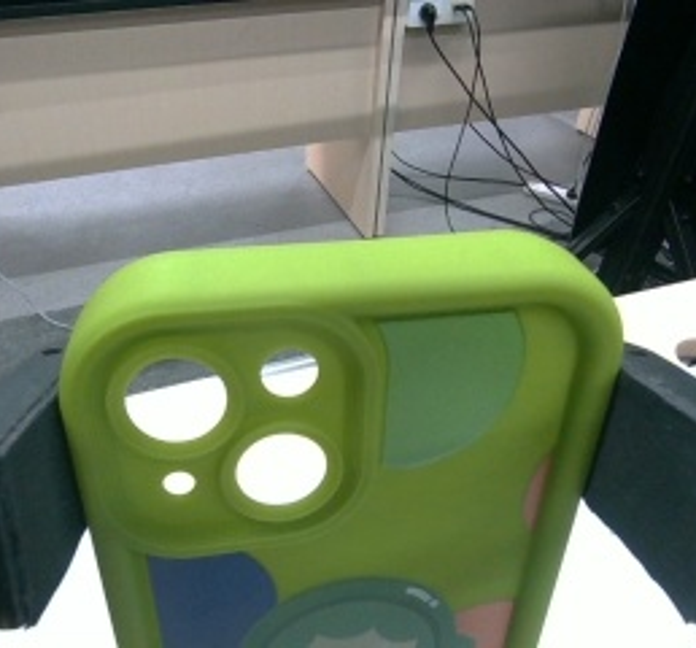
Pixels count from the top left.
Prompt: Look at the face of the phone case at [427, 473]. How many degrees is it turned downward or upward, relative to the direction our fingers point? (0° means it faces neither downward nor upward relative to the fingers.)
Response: Down by 8°.

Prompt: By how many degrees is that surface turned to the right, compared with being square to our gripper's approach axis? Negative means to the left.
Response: 8

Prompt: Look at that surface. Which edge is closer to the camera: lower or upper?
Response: Upper.

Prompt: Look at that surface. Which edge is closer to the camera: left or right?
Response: Left.

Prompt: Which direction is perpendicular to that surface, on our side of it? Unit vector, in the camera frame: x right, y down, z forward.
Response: x=0.22, y=0.44, z=-0.87

